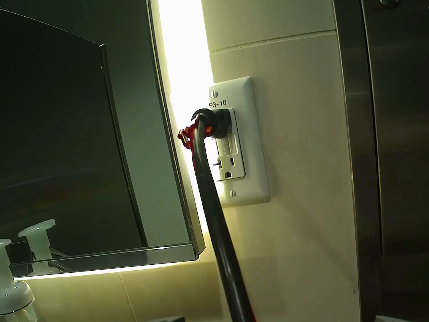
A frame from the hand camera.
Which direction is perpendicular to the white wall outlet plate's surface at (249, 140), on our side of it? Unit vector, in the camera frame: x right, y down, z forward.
x=-0.20, y=0.03, z=-0.98
